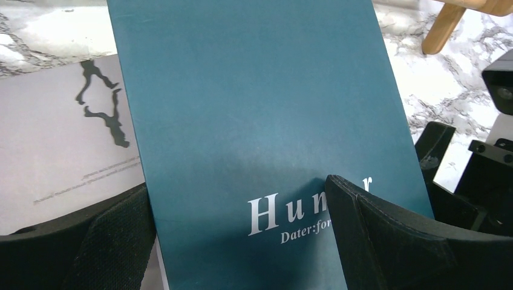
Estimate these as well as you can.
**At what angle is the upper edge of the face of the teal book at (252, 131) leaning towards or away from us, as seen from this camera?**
9° away

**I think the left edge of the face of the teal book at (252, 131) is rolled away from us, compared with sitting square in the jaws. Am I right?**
no

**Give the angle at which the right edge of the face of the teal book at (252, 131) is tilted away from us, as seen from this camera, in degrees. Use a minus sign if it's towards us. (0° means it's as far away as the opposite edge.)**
18

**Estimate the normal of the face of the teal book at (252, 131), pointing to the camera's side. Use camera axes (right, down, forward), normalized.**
(0.32, -0.11, -0.94)

